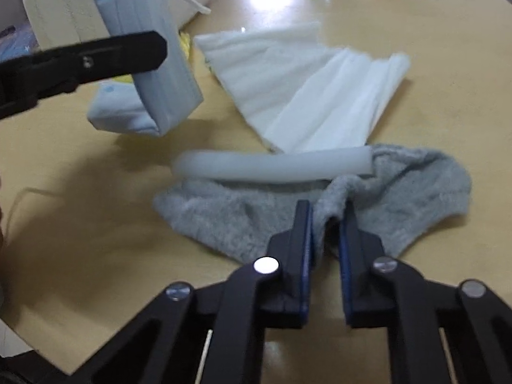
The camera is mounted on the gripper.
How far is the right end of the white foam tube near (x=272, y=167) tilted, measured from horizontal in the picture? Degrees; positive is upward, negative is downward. 1
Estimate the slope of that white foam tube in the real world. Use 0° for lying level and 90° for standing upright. 2 deg
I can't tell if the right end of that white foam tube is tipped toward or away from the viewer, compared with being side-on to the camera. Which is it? toward the viewer
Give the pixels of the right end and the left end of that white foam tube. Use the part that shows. (x=372, y=165) and (x=172, y=167)
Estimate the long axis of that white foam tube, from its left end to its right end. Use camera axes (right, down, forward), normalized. [0.97, 0.00, -0.26]
